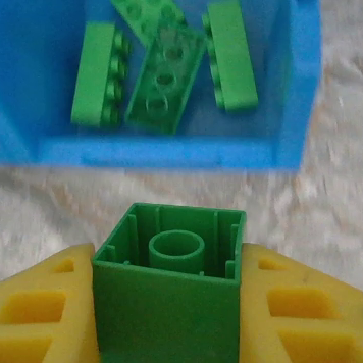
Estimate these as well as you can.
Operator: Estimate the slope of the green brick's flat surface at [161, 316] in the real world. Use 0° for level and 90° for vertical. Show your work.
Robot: Normal (right, down, forward): (-0.19, 0.34, -0.92)
Up: (-0.13, 0.02, -0.99)
Result: 19 deg
